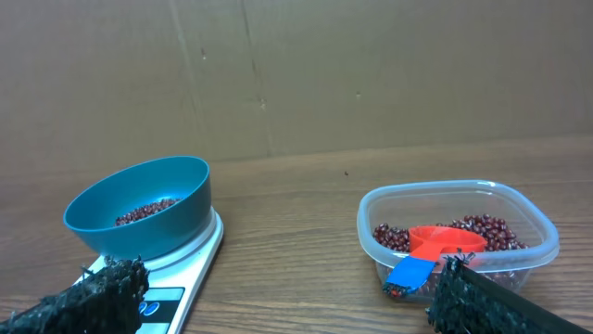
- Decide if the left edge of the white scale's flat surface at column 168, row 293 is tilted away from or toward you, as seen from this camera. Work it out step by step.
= Normal (right, down, forward): (-0.13, -0.84, -0.52)
Result: away
